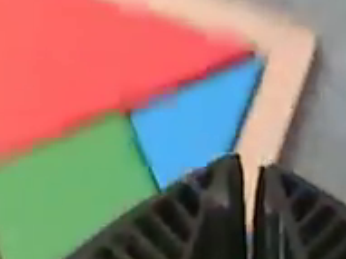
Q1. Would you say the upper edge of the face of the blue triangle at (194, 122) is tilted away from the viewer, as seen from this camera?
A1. yes

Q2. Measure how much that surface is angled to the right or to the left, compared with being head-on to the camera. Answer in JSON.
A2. {"direction": "left", "degrees": 3}

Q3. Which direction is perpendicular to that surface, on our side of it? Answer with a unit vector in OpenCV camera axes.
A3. [-0.07, -0.33, -0.94]

